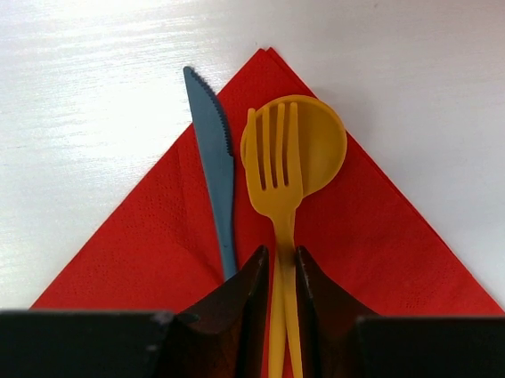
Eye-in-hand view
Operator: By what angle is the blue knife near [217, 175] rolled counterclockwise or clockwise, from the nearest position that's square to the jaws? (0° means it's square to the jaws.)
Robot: 7 degrees counterclockwise
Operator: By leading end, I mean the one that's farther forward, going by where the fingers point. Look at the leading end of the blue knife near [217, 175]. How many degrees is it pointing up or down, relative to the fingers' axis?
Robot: 58 degrees up
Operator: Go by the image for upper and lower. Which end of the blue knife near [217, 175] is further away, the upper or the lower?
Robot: lower
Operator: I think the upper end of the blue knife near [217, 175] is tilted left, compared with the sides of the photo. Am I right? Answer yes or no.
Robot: yes
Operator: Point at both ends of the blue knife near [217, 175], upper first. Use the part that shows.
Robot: [201, 65] and [233, 278]
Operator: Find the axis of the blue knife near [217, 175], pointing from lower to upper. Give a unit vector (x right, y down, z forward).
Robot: [-0.11, -0.97, -0.23]
